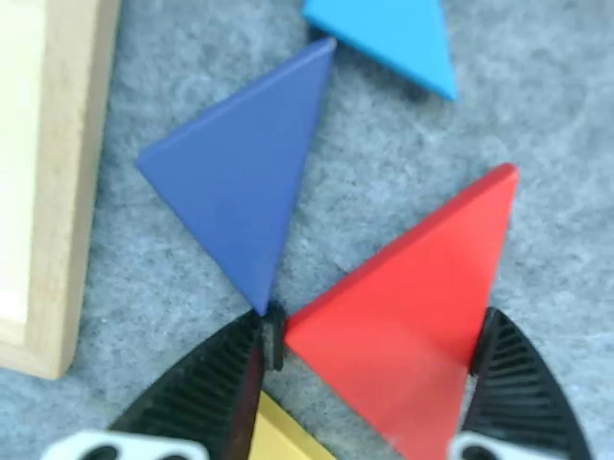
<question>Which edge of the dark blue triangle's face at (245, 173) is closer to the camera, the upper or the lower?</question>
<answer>Upper.</answer>
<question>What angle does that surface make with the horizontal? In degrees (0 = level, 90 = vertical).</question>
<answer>4 degrees.</answer>
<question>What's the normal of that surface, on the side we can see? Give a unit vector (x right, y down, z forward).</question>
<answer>[0.01, 0.41, -0.91]</answer>
